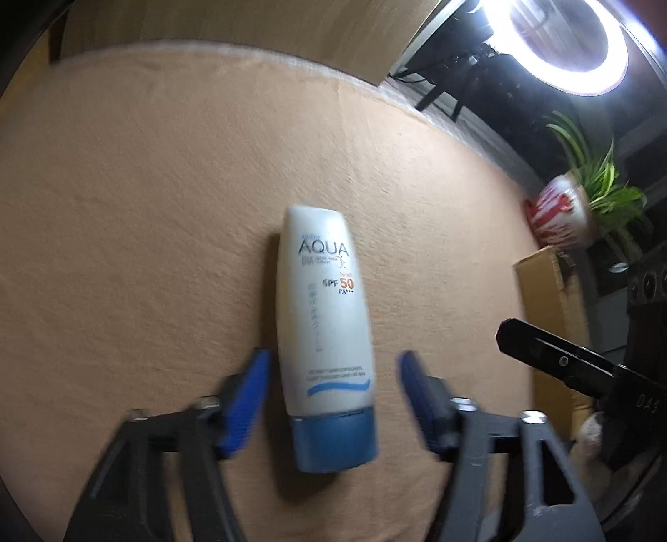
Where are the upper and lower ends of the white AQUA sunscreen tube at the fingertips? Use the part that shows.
(x=311, y=204) and (x=340, y=471)
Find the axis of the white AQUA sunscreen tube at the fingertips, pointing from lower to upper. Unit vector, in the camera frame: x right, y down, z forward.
[-0.11, -0.93, 0.35]
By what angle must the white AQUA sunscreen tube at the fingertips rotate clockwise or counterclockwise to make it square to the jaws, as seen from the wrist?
Turn it 8° clockwise.
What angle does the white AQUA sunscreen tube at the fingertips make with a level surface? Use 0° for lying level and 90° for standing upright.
0°.
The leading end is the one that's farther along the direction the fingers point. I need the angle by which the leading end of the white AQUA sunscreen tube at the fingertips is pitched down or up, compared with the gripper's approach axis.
57° up.
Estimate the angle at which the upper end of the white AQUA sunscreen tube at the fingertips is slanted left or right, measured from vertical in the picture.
6° left.
